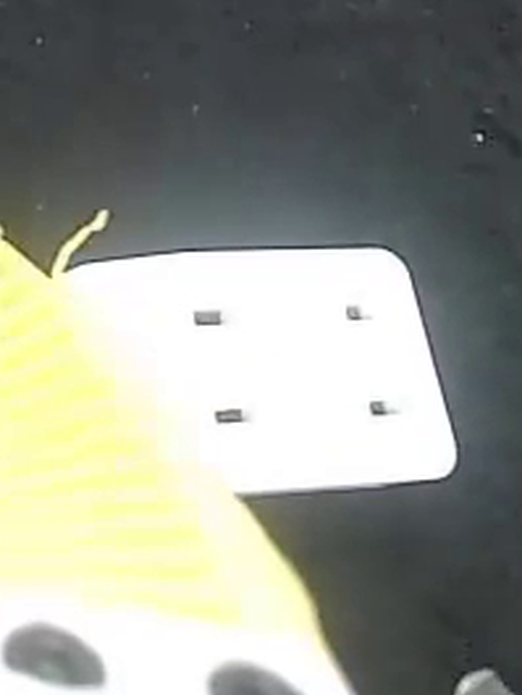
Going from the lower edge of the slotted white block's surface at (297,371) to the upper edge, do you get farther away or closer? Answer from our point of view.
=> farther away
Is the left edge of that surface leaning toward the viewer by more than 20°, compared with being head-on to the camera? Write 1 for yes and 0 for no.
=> 1
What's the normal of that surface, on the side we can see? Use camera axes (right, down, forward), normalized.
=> [0.55, -0.20, -0.81]
